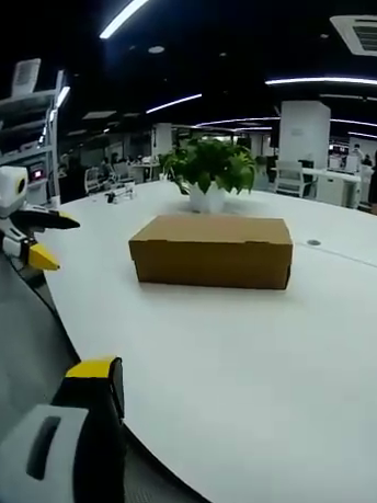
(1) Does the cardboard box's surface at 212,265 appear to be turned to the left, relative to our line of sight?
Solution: yes
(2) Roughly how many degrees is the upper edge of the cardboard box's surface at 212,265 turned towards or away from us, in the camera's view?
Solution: towards by 30°
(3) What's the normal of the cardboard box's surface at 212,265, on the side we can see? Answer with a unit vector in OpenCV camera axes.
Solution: (-0.26, 0.43, -0.86)
